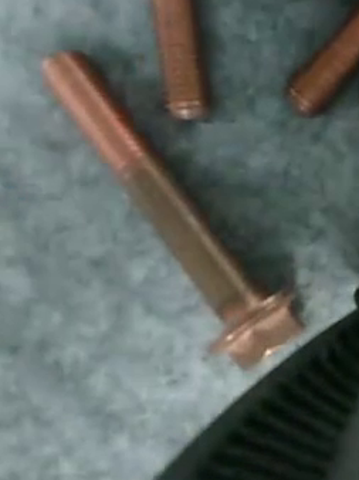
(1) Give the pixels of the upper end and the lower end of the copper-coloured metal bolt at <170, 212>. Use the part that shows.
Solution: <55, 54> and <273, 353>
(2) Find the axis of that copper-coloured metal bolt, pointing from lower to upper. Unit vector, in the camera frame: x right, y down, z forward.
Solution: (-0.55, -0.81, 0.22)
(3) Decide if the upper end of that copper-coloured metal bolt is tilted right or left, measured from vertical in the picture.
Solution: Left
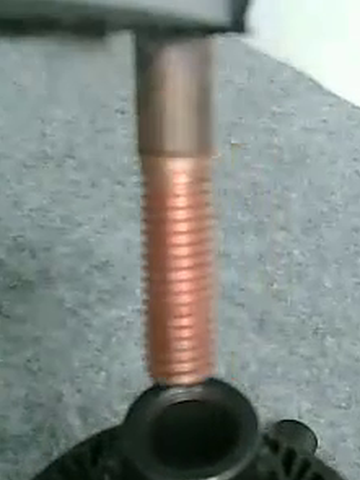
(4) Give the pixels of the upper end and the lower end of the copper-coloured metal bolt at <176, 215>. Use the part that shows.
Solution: <170, 36> and <181, 383>
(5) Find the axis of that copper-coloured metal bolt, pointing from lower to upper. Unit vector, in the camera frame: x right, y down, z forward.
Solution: (-0.03, -0.98, -0.21)
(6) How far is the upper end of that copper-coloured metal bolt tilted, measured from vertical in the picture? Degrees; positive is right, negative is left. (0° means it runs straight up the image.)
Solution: -2
